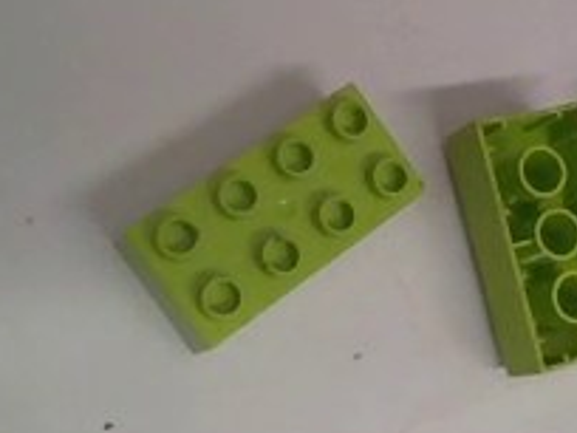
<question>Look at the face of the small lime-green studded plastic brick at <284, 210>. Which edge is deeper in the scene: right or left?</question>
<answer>the right edge</answer>
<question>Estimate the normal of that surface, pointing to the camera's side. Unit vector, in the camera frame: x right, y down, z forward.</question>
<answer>(0.27, -0.16, -0.95)</answer>
